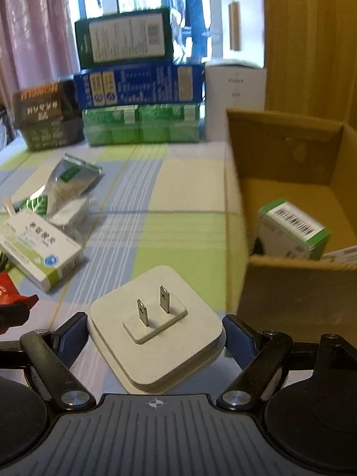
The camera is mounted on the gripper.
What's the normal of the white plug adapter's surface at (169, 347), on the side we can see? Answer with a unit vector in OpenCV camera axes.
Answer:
(0.02, -0.76, -0.65)
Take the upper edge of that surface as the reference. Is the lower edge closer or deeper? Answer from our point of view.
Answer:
closer
